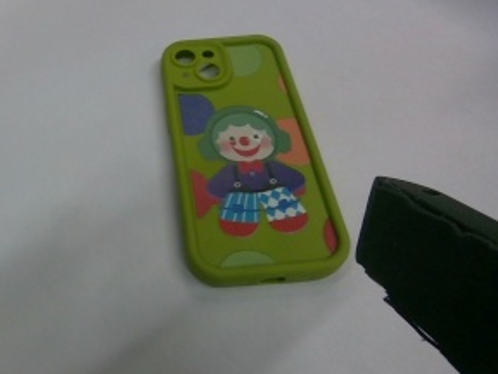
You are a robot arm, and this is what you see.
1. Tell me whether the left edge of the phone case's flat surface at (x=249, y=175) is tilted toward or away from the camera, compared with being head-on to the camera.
Toward
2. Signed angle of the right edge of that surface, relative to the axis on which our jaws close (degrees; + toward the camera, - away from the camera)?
2
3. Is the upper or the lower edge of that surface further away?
Upper
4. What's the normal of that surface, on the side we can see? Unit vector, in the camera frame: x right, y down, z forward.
[0.21, -0.45, -0.87]
